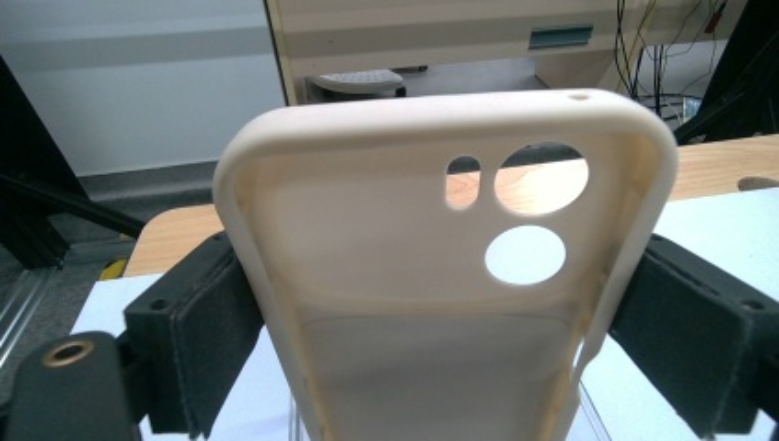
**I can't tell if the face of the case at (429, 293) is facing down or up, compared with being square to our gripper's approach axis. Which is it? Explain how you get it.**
Normal (right, down, forward): x=0.00, y=0.51, z=-0.86
Fingers: x=0.00, y=-0.30, z=0.95
Result: Down

